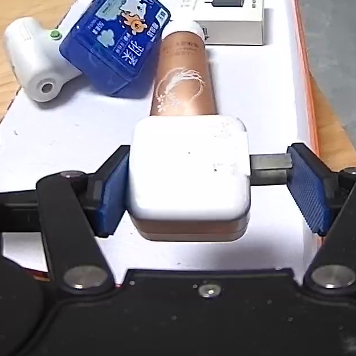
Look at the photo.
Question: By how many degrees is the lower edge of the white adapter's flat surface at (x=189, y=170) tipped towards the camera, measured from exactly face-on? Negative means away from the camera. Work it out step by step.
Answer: Normal (right, down, forward): (-0.06, -0.44, -0.90)
Result: 27

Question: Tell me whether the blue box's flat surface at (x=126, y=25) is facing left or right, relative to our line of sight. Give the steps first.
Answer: Normal (right, down, forward): (0.59, -0.29, -0.75)
Result: right

